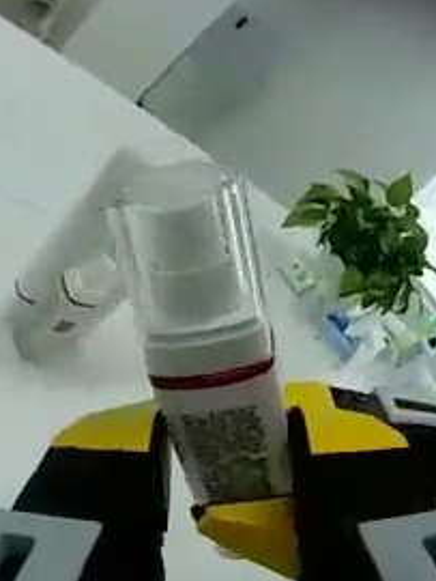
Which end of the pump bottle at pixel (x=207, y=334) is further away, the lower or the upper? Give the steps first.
Ends: lower (x=244, y=504); upper (x=175, y=160)
Axis, upper to lower (right, down, forward): (0.17, 0.95, 0.26)
Result: the lower end
